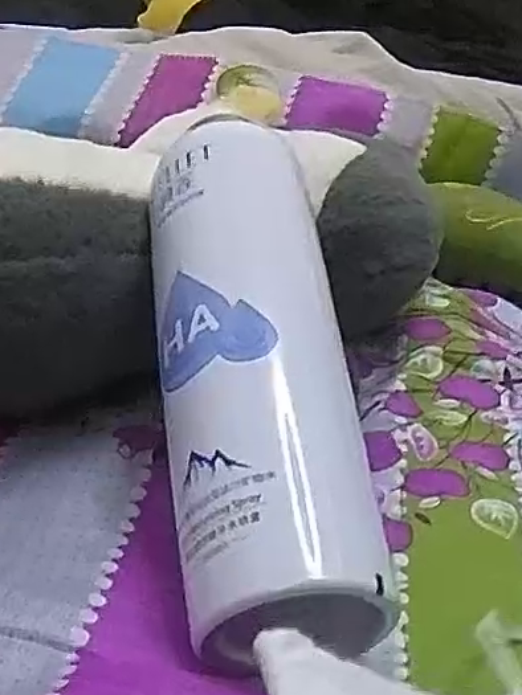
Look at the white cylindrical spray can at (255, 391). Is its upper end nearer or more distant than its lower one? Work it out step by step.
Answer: Ends: upper (207, 118); lower (313, 665)
Axis, lower to upper (right, down, forward): (-0.16, -0.75, 0.65)
Result: More distant.
